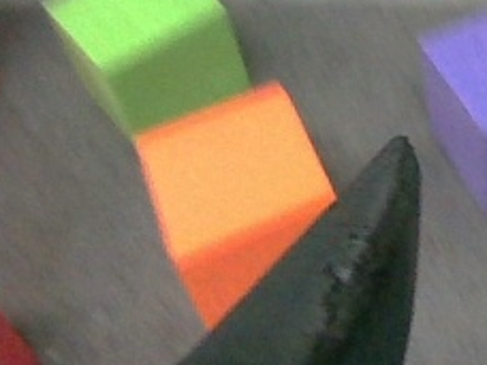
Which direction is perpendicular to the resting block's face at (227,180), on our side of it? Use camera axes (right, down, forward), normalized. [-0.19, -0.61, -0.77]
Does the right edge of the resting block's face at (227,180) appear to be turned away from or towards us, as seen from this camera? towards us
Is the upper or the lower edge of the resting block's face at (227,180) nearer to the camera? the lower edge
